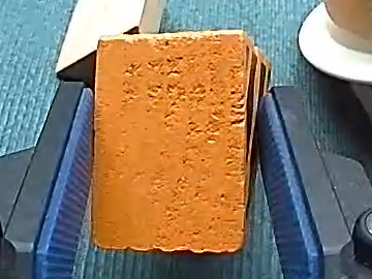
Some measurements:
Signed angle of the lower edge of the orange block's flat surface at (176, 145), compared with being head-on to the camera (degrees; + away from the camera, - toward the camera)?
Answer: 3
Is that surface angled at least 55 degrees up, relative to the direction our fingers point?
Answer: no
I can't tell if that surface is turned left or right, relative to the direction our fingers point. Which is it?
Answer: left
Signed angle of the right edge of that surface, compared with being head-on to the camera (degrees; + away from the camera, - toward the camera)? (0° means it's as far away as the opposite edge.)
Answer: -10
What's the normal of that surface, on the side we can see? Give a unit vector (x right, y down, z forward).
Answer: x=-0.16, y=0.04, z=-0.99
